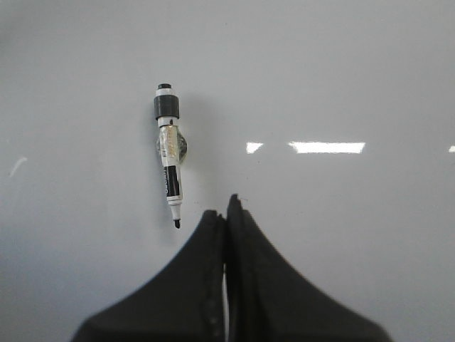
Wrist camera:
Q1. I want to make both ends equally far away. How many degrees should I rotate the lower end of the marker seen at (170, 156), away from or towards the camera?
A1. turn it 5° away from the camera

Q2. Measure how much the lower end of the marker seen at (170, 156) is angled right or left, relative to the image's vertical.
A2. 5° right

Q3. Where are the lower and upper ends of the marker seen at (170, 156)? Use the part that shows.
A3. (176, 227) and (164, 83)

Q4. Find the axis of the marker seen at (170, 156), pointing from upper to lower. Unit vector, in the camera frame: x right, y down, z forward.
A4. (0.10, 0.99, -0.02)

